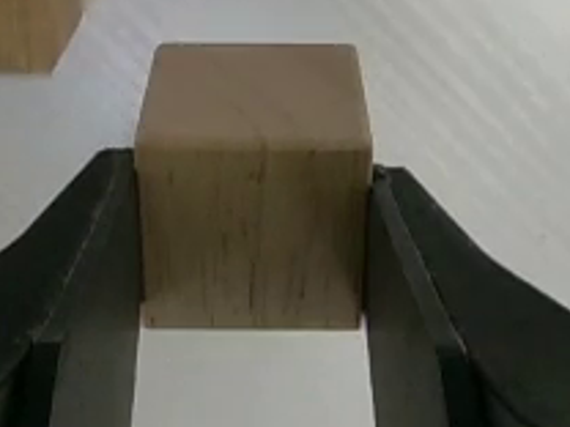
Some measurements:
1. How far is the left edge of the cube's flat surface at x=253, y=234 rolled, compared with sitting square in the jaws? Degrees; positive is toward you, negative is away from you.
-1
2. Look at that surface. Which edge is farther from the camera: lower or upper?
Lower
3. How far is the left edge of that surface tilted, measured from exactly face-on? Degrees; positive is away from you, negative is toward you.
1
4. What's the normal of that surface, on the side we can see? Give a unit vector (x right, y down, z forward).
x=0.01, y=0.56, z=-0.83
